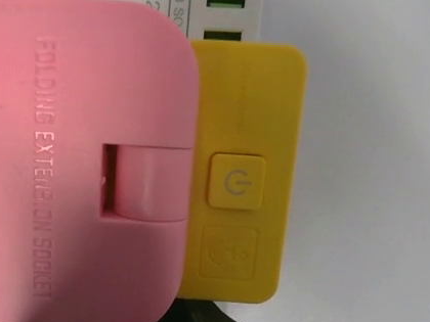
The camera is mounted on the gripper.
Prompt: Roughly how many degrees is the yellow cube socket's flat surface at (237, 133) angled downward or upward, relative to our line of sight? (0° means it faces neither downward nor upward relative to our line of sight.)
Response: 1 degree downward

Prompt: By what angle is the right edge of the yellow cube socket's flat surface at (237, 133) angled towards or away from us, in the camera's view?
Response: 10 degrees away from us

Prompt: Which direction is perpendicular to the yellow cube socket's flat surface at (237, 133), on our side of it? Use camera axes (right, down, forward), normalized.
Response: x=0.13, y=0.08, z=-0.99

